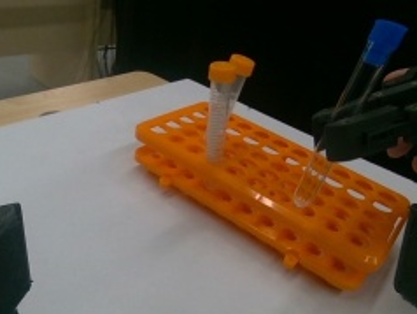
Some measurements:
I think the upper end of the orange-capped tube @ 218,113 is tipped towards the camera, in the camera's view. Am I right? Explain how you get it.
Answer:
Ends: upper 224,61; lower 213,162
Axis, lower to upper (right, down, forward): [0.08, -0.87, -0.49]
Result: Yes
